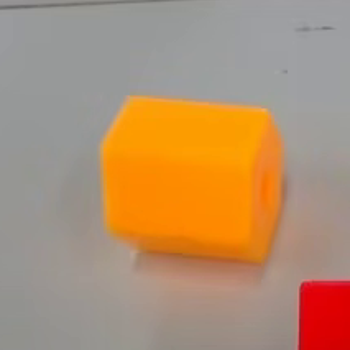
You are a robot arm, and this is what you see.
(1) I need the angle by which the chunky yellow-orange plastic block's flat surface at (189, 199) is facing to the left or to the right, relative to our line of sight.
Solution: 17 degrees left
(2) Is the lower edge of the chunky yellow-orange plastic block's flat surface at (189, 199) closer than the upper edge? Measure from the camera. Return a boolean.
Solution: False
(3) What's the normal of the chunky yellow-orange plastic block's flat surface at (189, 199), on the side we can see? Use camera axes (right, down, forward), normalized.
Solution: [-0.28, 0.40, -0.87]
